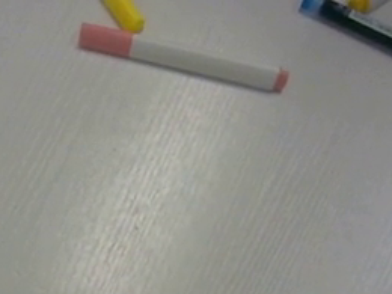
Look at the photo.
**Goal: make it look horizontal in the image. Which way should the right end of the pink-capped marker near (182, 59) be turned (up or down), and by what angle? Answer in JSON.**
{"turn": "up", "degrees": 14}

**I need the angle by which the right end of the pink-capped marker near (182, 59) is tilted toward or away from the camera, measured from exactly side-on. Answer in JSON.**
{"direction": "away", "degrees": 2}

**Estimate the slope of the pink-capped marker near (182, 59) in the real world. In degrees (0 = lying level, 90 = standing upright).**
1°

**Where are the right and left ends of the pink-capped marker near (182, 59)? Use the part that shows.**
(285, 85) and (79, 33)

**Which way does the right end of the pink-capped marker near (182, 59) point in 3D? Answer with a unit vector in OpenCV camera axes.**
[0.96, 0.26, 0.09]

